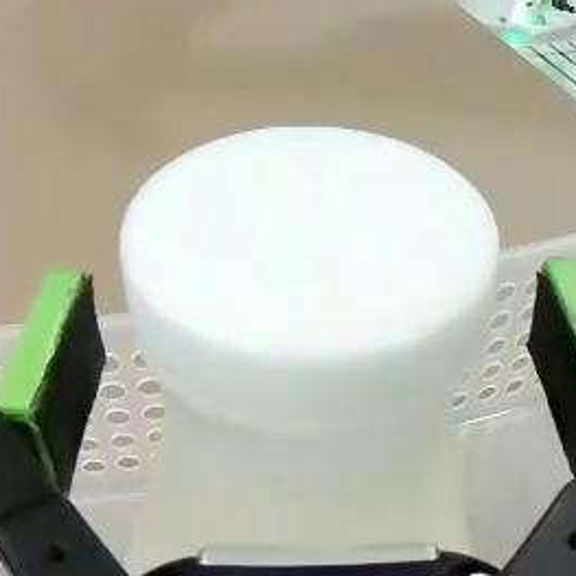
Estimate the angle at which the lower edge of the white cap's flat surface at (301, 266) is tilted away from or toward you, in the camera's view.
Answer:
Toward me by 51°.
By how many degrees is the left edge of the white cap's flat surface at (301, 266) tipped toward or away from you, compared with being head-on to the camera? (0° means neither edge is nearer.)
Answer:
Away from me by 3°.
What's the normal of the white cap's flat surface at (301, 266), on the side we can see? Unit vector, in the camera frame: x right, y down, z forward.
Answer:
[-0.04, -0.76, -0.65]
